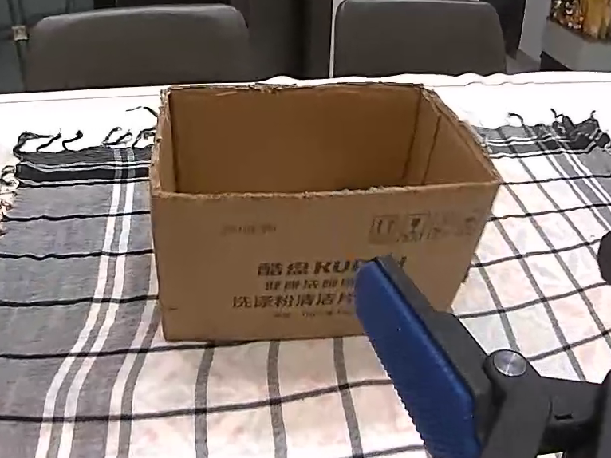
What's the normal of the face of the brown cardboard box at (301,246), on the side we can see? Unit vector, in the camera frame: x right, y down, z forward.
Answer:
x=0.14, y=0.68, z=-0.72
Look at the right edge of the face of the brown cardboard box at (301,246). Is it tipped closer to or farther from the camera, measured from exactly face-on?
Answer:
Farther
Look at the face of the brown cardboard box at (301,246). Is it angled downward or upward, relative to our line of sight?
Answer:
Down
